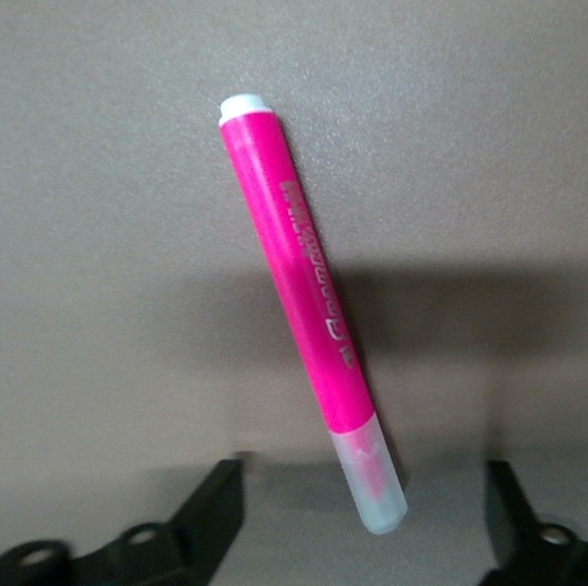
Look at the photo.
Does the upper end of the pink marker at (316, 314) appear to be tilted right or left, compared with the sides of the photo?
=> left
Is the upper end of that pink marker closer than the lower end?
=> yes
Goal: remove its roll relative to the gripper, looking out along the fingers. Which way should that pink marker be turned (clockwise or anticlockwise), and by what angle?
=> turn it clockwise by 15°
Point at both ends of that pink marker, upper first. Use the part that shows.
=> (241, 95) and (391, 530)
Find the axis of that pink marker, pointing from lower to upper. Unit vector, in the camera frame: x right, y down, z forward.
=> [-0.32, -0.93, -0.15]
